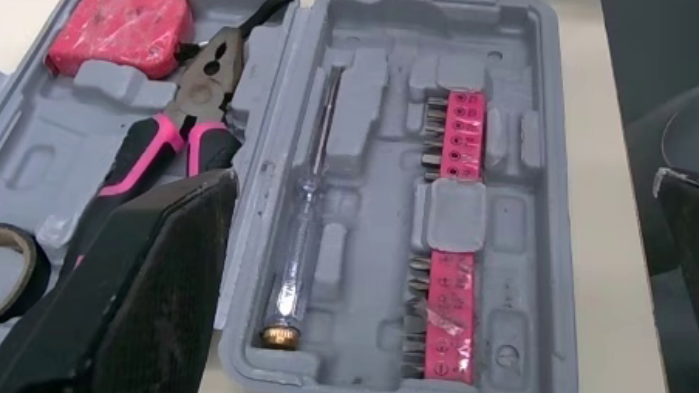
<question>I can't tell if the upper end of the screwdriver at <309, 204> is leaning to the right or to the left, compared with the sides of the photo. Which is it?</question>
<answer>To the right</answer>
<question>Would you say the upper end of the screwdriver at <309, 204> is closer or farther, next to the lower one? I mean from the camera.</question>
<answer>Farther</answer>
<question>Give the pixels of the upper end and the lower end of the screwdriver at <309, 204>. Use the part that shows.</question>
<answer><335, 67> and <281, 350></answer>
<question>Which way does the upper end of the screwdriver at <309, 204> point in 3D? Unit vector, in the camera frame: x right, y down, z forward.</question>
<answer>(0.13, -0.88, 0.46)</answer>
